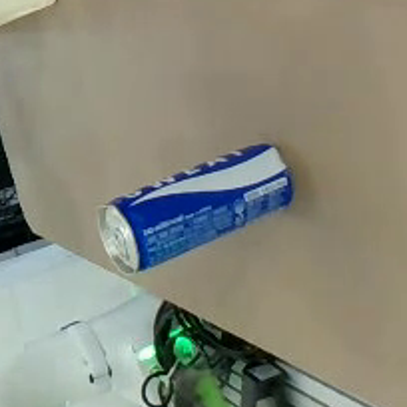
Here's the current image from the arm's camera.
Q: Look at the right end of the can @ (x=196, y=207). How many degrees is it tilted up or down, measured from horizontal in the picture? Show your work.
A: Ends: right (x=286, y=166); left (x=106, y=248)
Result: Up by 25°
